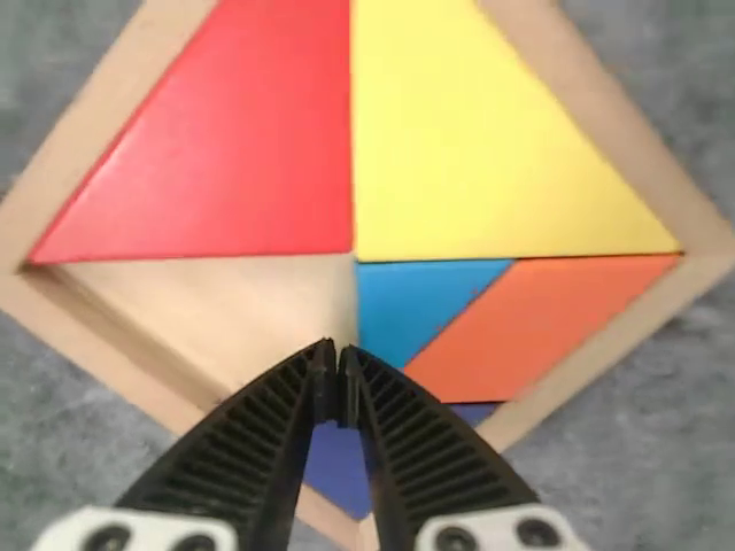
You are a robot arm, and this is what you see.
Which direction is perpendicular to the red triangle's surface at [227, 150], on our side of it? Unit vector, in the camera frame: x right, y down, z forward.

x=0.00, y=0.34, z=-0.94

